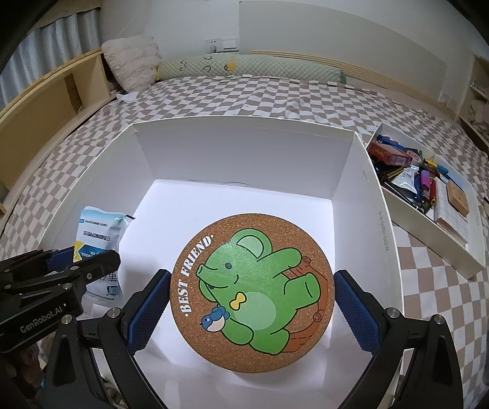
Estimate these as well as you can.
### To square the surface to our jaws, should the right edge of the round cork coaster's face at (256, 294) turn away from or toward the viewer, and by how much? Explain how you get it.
Normal (right, down, forward): [-0.05, -0.50, -0.86]
Line between the fingertips: [1.00, 0.00, -0.04]
Result: turn it away from the viewer by 1 deg

